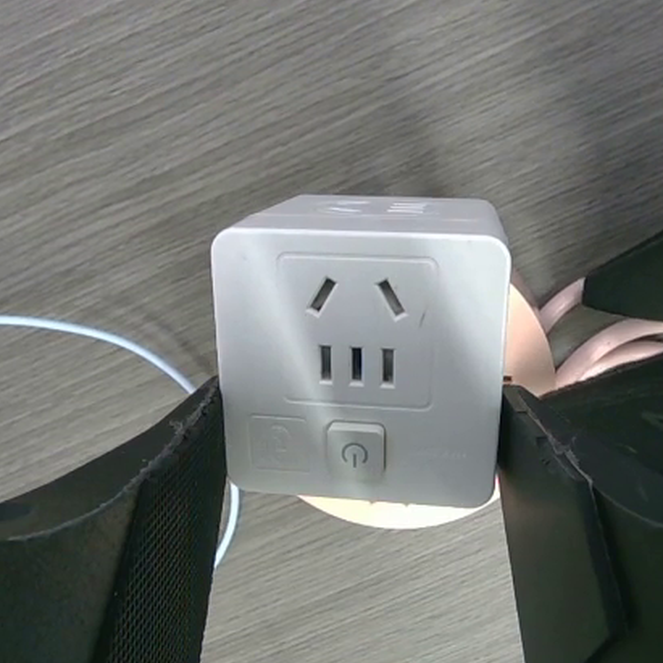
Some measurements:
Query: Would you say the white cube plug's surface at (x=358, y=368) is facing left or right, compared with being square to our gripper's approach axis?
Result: left
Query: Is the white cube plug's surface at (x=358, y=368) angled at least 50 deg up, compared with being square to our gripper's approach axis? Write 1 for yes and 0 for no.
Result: 0
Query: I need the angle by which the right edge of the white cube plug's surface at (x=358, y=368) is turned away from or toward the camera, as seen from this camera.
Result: toward by 9 deg
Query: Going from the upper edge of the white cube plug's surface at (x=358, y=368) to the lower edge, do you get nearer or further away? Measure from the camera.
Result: further away
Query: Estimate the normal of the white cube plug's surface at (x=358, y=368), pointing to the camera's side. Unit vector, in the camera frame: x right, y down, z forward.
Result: (-0.18, 0.25, -0.95)
